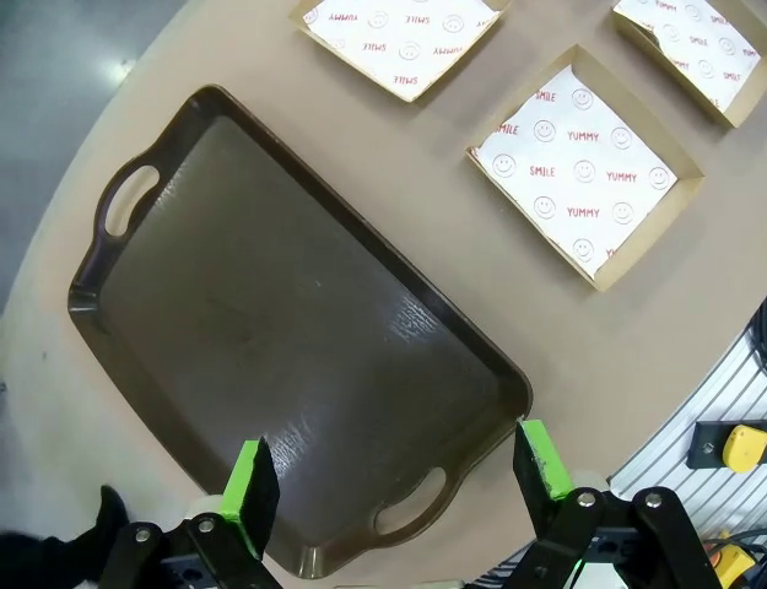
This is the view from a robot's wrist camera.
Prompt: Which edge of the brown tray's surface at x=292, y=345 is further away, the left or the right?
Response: left

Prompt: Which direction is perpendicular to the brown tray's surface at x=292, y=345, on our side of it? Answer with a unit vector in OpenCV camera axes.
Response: x=-0.20, y=0.07, z=-0.98

